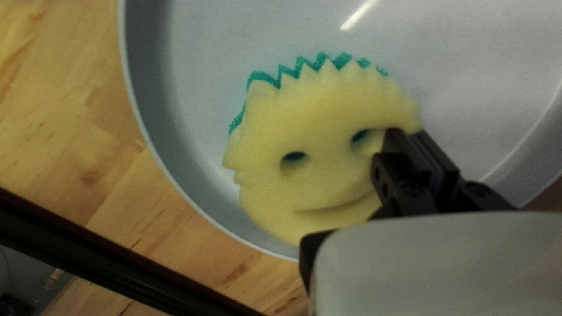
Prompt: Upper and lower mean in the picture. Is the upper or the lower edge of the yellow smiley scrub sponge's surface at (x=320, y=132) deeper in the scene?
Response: The lower edge.

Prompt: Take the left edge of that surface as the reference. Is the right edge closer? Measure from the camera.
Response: No.

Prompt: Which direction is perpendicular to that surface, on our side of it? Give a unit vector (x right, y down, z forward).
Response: x=0.08, y=0.57, z=-0.82

